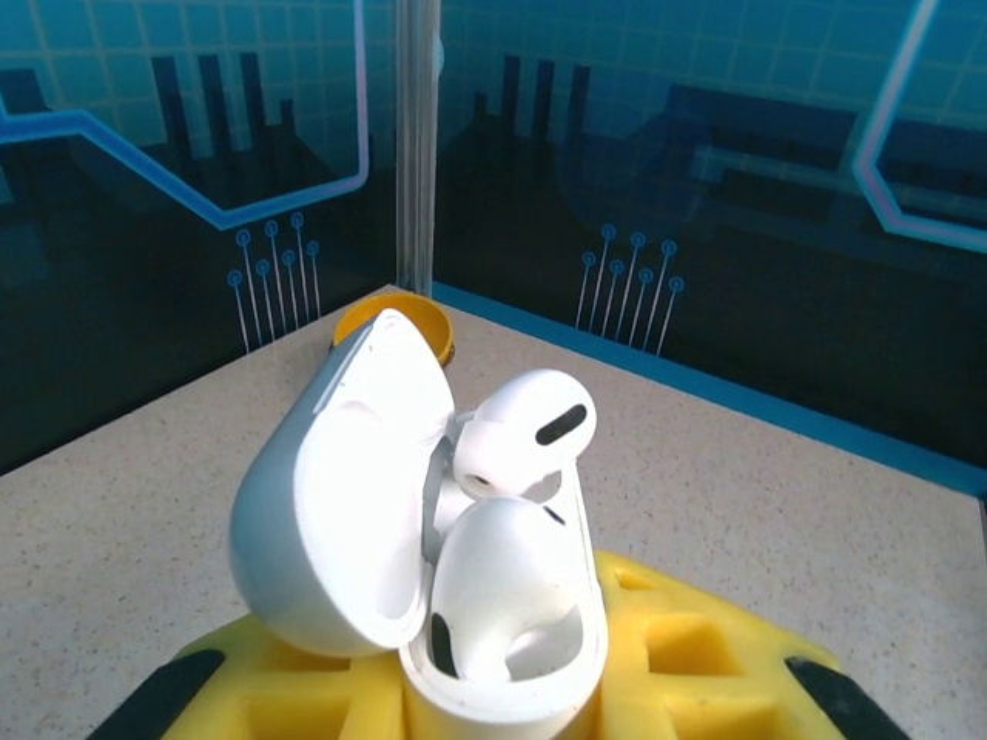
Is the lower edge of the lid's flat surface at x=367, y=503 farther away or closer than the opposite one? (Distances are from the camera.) Closer.
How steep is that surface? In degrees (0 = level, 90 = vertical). 57°.
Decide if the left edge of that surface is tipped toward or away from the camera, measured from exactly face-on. Toward.
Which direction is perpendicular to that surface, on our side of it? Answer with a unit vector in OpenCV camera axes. x=0.87, y=-0.44, z=-0.20
